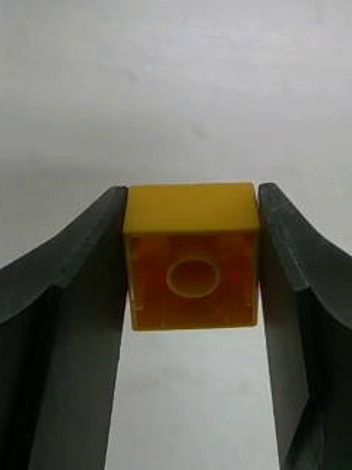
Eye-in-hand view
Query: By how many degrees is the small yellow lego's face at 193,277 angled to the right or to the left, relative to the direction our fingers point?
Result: right by 3°
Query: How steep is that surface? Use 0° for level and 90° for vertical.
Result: 19°
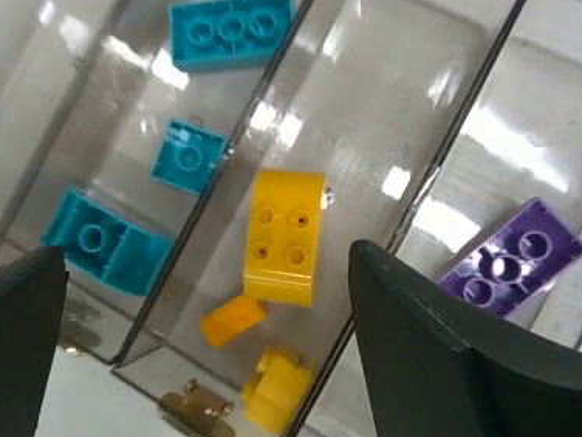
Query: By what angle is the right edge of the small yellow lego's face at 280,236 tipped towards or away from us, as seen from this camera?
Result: towards by 7°
